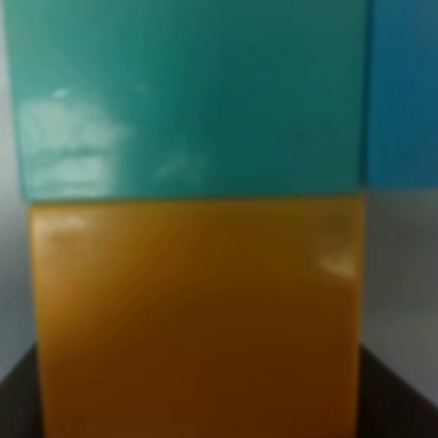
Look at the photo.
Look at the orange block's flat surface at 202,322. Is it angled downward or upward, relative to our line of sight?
down
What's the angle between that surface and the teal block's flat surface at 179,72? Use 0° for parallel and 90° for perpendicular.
2 degrees
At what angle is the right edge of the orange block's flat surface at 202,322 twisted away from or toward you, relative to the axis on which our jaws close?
3 degrees toward
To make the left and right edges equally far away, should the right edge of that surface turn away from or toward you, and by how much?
turn it 3 degrees toward me
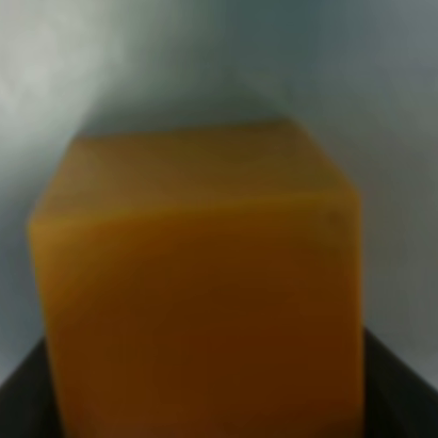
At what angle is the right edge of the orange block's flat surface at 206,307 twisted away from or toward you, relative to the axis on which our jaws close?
1 degree toward
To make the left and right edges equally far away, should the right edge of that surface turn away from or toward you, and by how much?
turn it 4 degrees toward me
